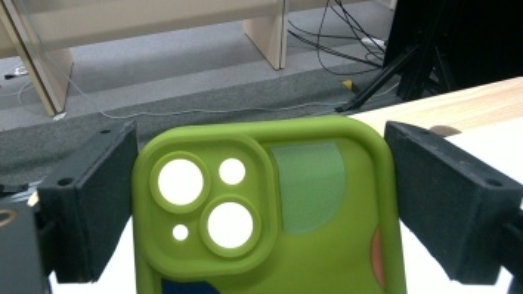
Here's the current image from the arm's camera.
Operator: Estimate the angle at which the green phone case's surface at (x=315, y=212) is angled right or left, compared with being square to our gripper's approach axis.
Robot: right by 3°
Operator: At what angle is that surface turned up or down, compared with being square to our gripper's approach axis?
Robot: up by 20°
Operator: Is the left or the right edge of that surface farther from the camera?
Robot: the right edge
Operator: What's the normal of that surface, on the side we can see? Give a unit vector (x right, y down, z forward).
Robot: (0.14, 0.05, -0.99)
